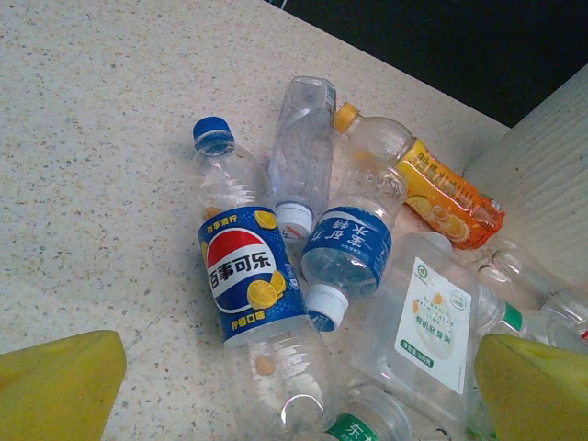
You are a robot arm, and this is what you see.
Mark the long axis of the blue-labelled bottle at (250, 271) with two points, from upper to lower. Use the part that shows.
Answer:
(208, 117) and (296, 440)
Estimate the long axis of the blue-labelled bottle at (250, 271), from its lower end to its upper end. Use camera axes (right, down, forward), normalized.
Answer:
[-0.30, -0.87, 0.39]
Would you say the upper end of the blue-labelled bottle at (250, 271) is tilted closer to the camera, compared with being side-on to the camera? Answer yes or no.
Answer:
no
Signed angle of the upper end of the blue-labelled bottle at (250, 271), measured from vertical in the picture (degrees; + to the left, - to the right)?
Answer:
15
